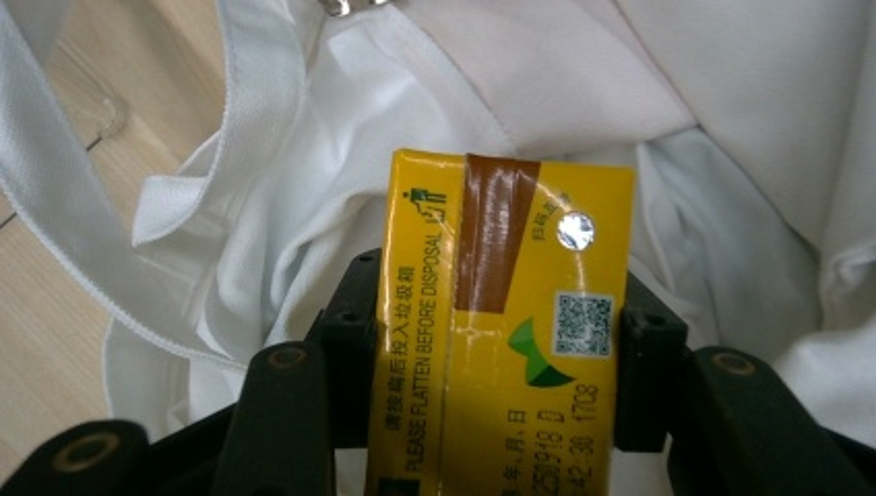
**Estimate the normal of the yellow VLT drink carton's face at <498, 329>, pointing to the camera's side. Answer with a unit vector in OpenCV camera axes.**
[-0.01, -0.03, -1.00]

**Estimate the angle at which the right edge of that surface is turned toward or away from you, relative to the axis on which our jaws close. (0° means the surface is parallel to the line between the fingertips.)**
Toward me by 1 deg

